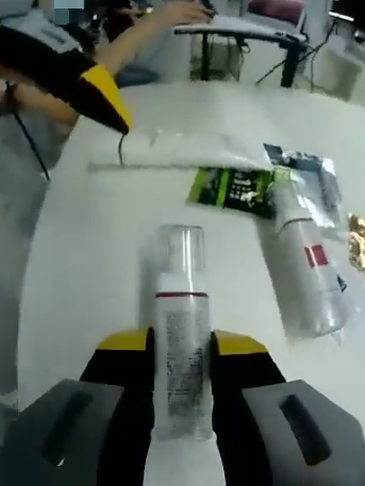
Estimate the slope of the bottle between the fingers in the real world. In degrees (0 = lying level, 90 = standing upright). 6 degrees.
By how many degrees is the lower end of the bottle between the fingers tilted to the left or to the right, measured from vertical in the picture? 0 degrees.
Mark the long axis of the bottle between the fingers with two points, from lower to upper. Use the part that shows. (183, 440) and (181, 225)
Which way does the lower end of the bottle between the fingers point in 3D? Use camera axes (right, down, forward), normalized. x=0.00, y=0.91, z=-0.42
